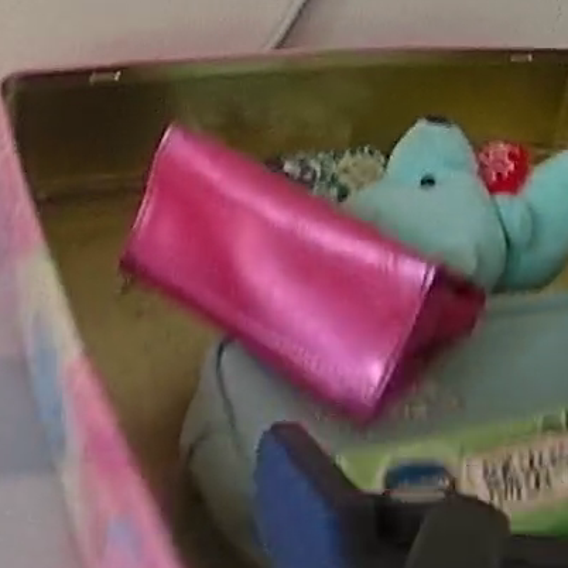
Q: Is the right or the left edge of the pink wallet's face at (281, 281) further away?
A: The left edge.
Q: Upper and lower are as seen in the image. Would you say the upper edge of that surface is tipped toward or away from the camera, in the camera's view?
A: Toward the camera.
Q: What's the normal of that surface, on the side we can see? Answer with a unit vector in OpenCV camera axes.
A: (-0.51, 0.16, -0.84)
